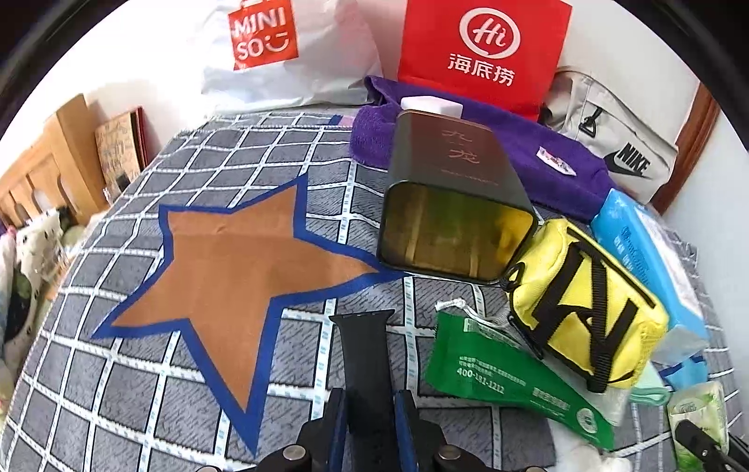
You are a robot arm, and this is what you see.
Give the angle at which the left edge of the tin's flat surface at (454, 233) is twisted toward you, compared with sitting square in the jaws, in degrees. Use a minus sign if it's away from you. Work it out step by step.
Normal (right, down, forward): [-0.11, 0.68, -0.72]
Line between the fingertips: [1.00, 0.01, 0.03]
Result: -7

